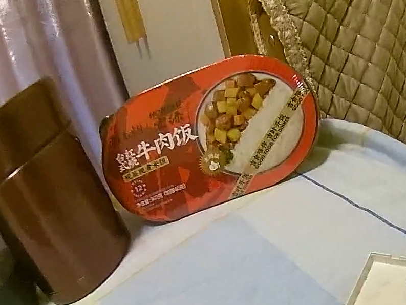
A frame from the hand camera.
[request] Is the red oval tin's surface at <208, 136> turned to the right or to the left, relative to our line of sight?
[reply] To the left
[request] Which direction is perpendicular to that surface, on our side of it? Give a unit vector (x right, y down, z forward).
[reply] x=-0.16, y=0.11, z=-0.98
